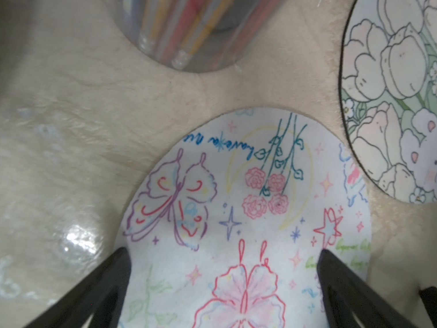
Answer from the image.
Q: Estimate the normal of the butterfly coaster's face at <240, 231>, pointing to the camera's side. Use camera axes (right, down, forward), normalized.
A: (0.21, 0.16, -0.96)
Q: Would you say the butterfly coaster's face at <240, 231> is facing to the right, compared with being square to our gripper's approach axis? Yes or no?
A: Yes
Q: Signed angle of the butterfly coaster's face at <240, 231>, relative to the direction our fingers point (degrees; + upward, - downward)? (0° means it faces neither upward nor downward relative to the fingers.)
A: 21
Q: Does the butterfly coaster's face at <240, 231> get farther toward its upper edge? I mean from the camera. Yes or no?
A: No
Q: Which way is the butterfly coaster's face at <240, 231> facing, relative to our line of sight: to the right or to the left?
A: To the right
